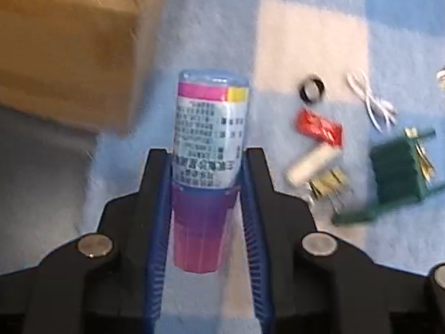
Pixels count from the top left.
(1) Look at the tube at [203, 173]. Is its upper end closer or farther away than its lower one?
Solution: closer
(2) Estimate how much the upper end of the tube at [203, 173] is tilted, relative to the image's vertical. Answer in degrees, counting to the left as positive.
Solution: -5
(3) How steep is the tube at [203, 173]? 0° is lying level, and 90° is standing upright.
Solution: 33°
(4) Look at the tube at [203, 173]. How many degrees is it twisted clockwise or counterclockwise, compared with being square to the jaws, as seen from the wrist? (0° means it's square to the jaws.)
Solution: clockwise by 4°
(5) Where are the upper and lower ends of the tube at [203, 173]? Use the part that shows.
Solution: [212, 71] and [194, 273]
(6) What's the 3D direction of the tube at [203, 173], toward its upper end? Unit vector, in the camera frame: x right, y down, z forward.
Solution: x=0.09, y=-0.91, z=-0.42
